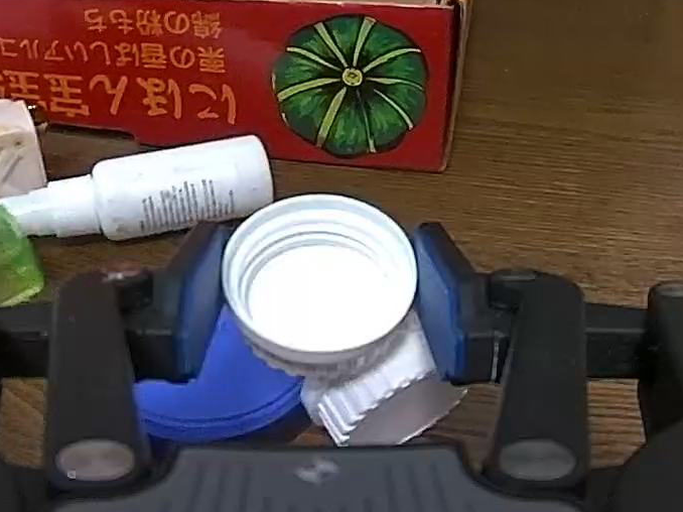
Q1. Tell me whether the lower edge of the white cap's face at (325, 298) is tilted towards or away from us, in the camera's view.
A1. Towards

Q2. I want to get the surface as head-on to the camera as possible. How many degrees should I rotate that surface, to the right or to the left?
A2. Turn it 1° left

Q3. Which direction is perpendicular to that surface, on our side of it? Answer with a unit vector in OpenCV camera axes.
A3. [0.02, -0.59, -0.81]

